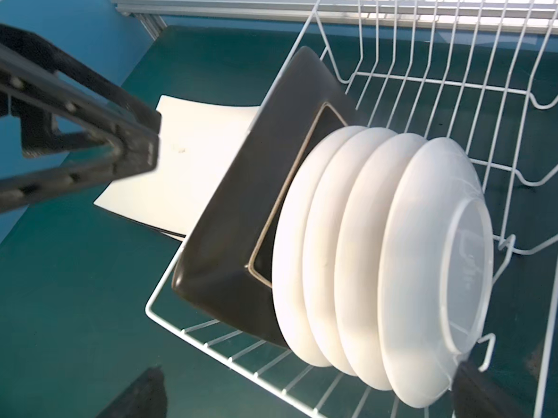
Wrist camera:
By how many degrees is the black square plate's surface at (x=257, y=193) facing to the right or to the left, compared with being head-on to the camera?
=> 15° to the right
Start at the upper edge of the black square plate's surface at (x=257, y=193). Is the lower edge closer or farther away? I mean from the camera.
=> closer
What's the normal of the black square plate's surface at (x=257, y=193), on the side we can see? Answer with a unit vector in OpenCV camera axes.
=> (0.32, -0.12, -0.94)
